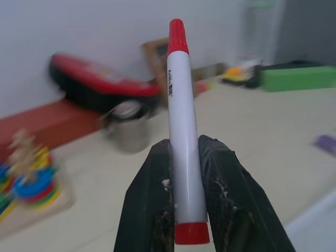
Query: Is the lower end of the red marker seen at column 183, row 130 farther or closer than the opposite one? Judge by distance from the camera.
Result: closer
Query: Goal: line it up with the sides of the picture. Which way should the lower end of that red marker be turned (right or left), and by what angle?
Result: turn it 5 degrees left
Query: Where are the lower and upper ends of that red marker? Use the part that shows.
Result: column 192, row 244 and column 173, row 19
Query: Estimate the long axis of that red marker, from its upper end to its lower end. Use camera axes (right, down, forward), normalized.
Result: x=0.03, y=0.85, z=-0.52
